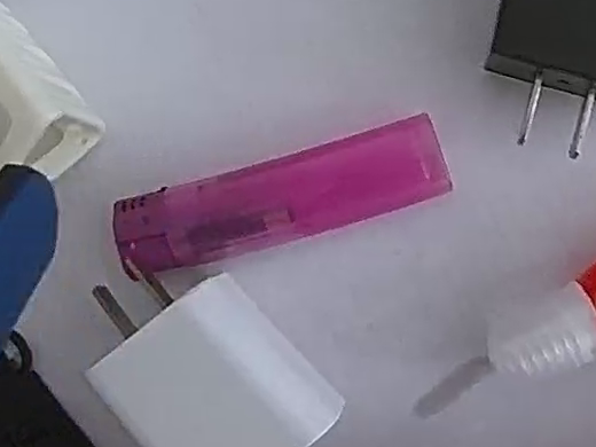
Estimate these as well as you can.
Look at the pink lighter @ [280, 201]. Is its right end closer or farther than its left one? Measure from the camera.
Closer

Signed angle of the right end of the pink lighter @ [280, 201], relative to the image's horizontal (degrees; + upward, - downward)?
16

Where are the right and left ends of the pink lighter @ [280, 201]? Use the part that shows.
[441, 152] and [116, 242]

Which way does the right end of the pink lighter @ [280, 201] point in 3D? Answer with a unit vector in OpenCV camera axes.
(0.94, -0.27, -0.18)

